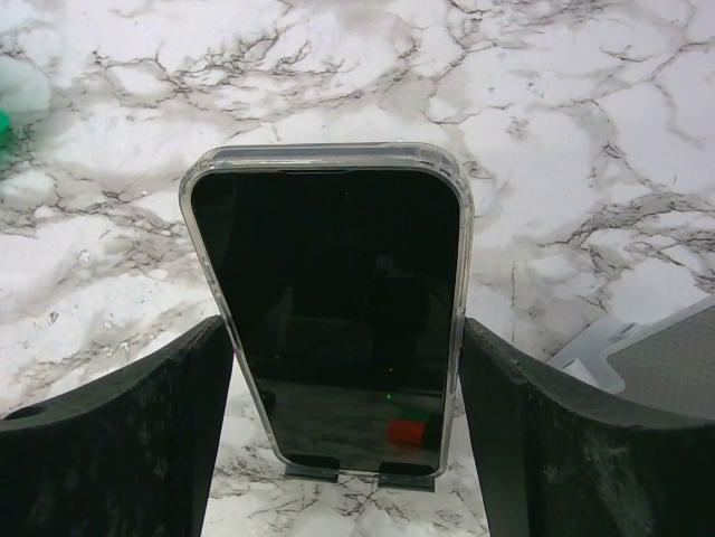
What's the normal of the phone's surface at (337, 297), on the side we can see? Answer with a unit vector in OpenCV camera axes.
x=-0.12, y=0.62, z=-0.78
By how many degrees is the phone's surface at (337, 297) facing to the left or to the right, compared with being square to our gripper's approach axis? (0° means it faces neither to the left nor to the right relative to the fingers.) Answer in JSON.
{"direction": "left", "degrees": 7}
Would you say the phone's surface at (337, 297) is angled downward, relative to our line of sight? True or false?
true
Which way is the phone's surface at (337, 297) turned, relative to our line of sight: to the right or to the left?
left
